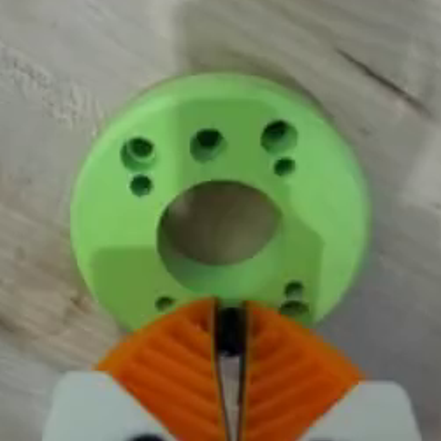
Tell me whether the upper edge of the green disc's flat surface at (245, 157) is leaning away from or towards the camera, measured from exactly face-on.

Towards the camera

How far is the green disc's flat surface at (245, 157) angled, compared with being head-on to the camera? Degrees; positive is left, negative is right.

-3

